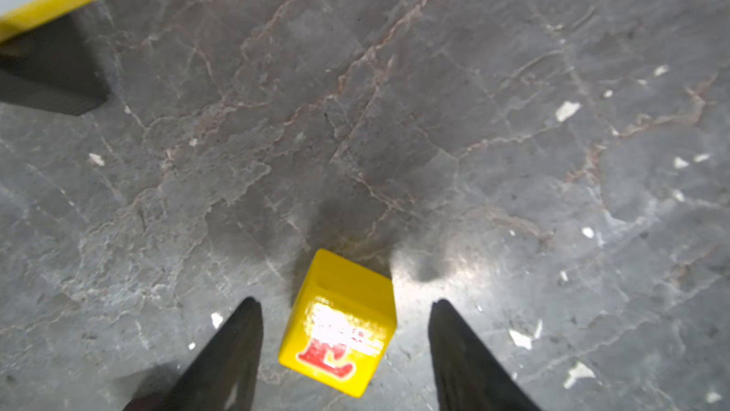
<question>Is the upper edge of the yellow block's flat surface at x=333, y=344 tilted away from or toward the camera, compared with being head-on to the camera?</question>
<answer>Toward.</answer>
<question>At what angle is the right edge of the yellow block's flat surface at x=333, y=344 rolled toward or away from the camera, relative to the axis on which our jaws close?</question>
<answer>Toward by 3°.</answer>
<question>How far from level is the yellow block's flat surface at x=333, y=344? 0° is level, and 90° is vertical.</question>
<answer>4°.</answer>
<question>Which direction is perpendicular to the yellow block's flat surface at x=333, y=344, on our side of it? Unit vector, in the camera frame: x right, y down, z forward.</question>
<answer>x=-0.01, y=0.35, z=-0.94</answer>
